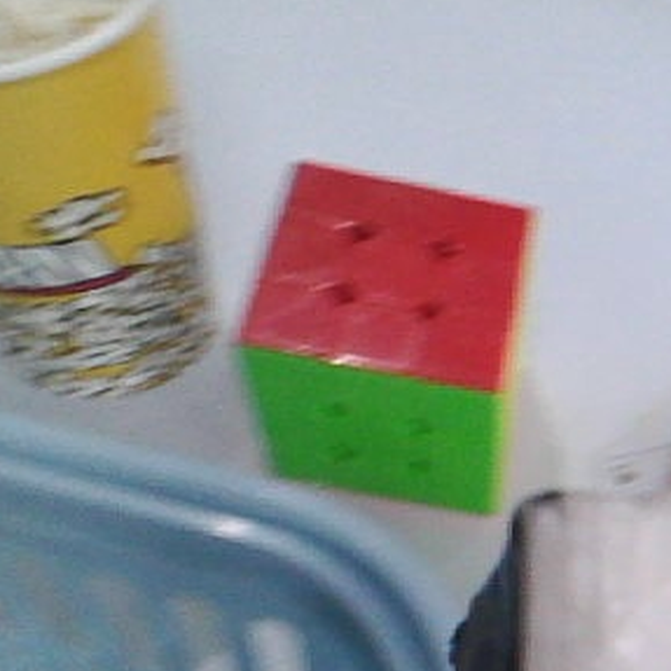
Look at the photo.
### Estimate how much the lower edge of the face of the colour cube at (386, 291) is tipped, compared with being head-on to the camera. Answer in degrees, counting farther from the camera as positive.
-40

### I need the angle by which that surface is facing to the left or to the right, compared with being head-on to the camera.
0 deg

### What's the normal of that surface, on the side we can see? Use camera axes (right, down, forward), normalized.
x=-0.03, y=-0.61, z=-0.79

